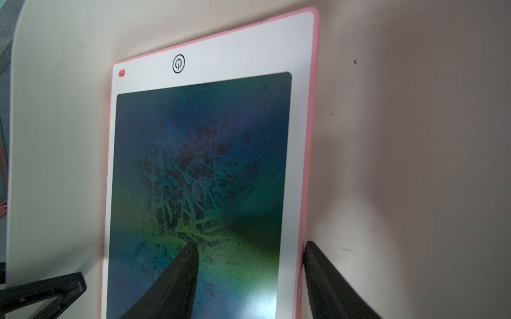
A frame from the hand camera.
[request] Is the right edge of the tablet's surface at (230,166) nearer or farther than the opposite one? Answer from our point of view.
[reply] nearer
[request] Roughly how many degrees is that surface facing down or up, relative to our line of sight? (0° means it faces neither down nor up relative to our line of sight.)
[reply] 11 deg down
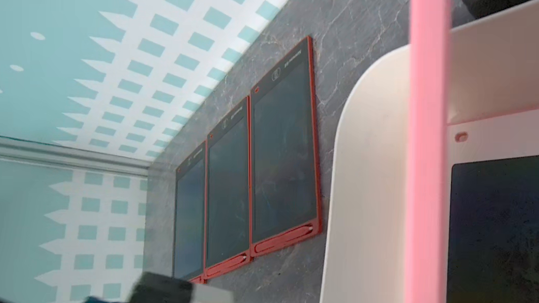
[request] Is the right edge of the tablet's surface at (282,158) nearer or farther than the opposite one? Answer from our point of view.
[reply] nearer
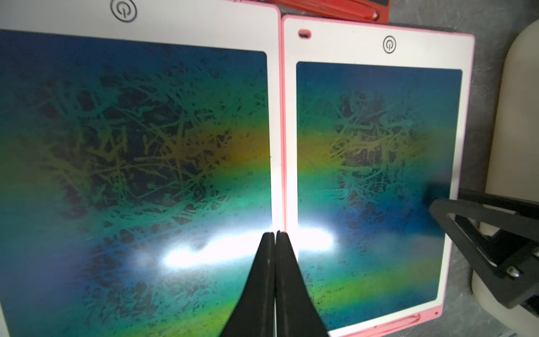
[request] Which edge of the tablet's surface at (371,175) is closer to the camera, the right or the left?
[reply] the left edge
